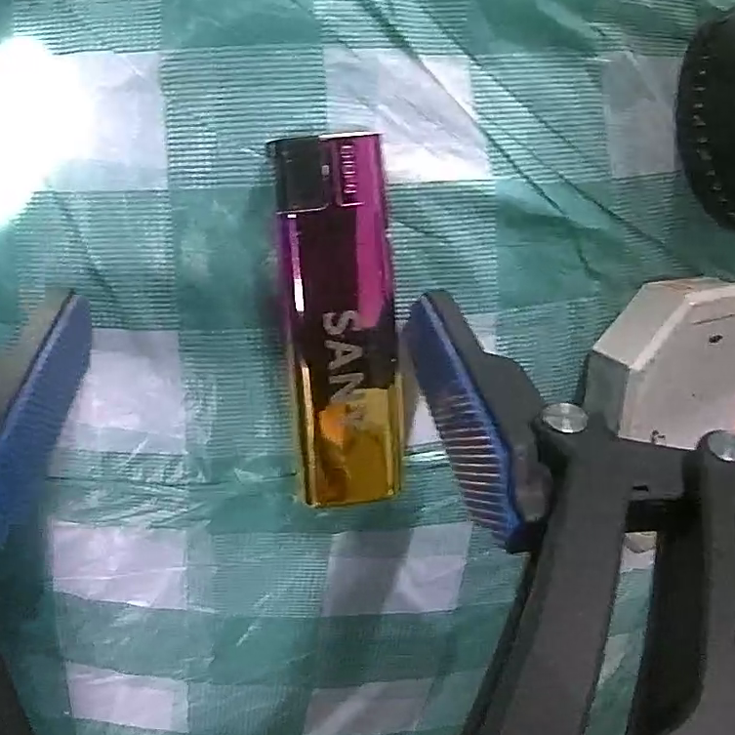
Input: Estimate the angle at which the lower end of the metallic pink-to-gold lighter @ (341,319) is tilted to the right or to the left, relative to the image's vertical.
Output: right by 6°
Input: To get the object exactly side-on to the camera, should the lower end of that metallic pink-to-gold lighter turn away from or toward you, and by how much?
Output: turn it toward me by 16°
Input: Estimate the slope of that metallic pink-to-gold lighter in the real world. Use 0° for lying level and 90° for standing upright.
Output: 0°
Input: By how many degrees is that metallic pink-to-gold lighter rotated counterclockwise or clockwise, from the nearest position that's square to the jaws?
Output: CCW by 8°
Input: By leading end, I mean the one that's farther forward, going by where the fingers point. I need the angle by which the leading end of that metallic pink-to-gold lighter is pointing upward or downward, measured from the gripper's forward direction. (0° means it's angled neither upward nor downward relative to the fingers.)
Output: up by 71°
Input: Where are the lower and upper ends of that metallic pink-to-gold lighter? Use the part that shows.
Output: (359,505) and (318,133)
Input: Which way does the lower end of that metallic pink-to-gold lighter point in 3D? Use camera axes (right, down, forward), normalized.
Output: (0.10, 0.94, 0.33)
